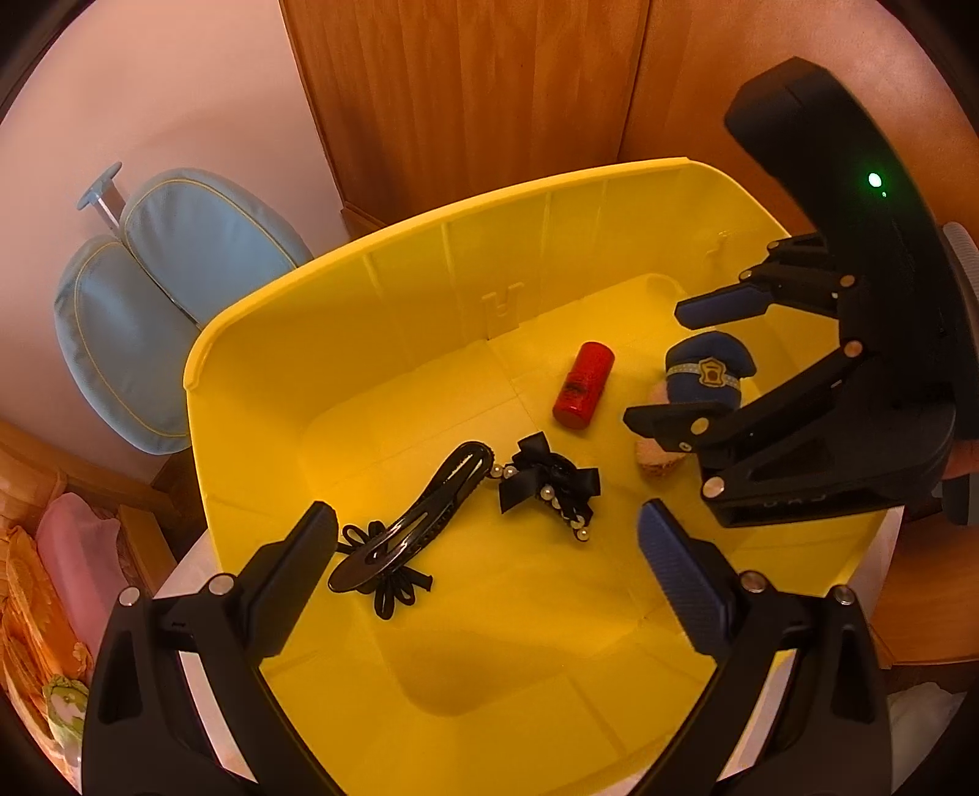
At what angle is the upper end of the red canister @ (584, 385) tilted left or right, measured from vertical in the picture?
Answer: 21 degrees right
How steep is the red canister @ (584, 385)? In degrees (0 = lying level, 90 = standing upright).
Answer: 0 degrees
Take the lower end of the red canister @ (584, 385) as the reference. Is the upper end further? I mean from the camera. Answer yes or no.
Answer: Yes
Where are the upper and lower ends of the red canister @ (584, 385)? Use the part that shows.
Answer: (599, 343) and (568, 427)
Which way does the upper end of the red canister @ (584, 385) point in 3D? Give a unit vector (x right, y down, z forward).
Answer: (0.42, -0.84, 0.36)
